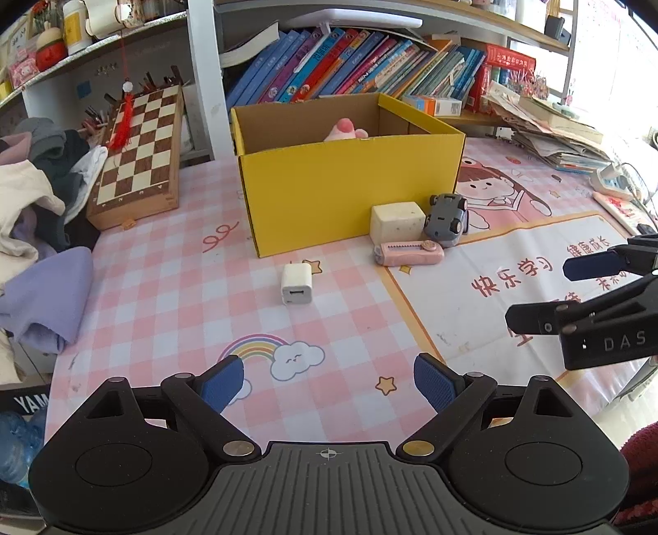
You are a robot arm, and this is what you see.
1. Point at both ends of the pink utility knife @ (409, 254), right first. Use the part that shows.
(444, 253) and (374, 255)
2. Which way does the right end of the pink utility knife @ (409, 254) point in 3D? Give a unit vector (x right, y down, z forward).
[1.00, -0.05, -0.01]
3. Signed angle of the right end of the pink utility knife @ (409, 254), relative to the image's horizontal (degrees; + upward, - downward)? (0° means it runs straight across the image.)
2
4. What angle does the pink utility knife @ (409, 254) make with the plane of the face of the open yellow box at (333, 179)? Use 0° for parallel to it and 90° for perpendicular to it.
16 deg
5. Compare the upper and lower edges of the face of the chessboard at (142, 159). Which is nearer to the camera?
The lower edge
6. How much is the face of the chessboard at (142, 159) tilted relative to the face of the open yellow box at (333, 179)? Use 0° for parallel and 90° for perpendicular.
65 deg
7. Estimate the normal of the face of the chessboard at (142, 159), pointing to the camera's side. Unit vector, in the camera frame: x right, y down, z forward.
[0.10, -0.37, -0.93]
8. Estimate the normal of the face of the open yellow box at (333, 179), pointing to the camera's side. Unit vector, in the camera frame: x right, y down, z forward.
[0.30, 0.67, -0.68]
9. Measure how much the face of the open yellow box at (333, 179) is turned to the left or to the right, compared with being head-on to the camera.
To the right by 21 deg
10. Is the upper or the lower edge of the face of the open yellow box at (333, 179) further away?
The lower edge
